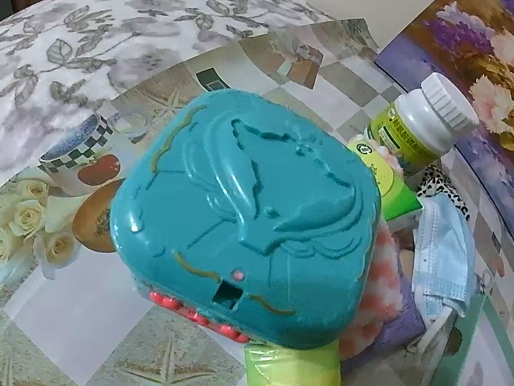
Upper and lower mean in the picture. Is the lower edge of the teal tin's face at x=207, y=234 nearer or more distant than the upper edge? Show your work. Normal (right, down, forward): [0.31, -0.44, -0.84]
Result: Nearer.
